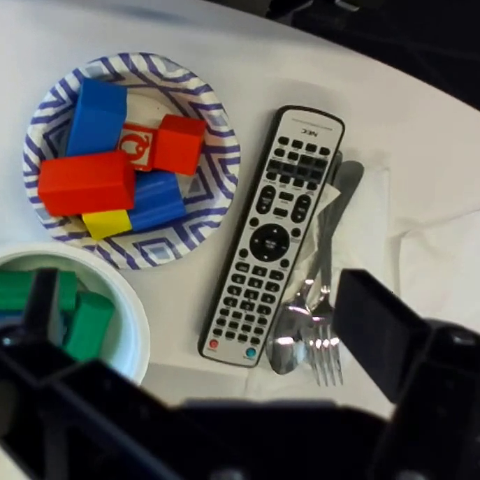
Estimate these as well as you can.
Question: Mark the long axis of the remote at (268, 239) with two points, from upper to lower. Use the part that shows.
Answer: (314, 109) and (224, 365)

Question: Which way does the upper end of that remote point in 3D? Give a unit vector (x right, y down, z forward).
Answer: (0.31, -0.94, -0.15)

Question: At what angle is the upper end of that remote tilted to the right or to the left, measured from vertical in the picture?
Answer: right by 19 degrees

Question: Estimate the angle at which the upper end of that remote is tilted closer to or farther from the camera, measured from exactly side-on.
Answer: closer by 8 degrees

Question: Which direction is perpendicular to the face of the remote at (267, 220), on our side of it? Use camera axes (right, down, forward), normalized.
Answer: (0.26, 0.24, -0.94)

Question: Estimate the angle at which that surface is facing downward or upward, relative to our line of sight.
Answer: down by 12 degrees

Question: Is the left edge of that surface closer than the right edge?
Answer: yes

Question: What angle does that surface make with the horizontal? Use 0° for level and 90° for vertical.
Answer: 3 degrees

